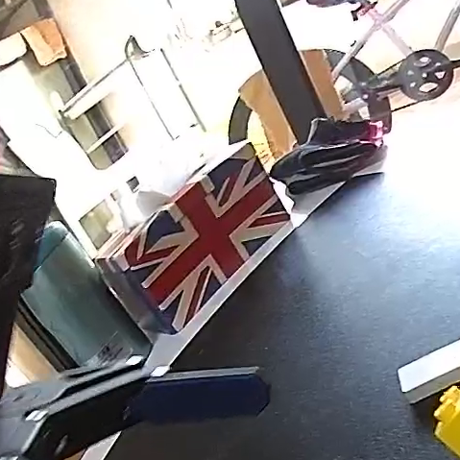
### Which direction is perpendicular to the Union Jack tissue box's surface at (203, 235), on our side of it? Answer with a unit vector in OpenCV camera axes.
x=0.47, y=-0.02, z=-0.88

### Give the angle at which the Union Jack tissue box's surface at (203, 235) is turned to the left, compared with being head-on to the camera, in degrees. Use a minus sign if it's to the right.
-25

